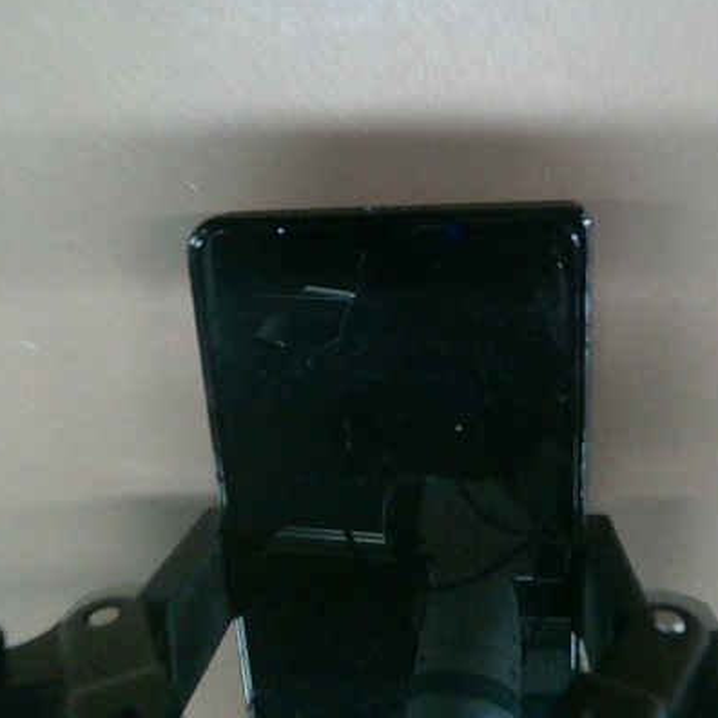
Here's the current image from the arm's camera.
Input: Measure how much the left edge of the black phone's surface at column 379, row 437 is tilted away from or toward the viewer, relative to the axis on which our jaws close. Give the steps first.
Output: Normal (right, down, forward): [-0.20, 0.32, -0.93]
Line between the fingertips: [0.99, -0.01, -0.13]
Result: 4 deg away from the viewer
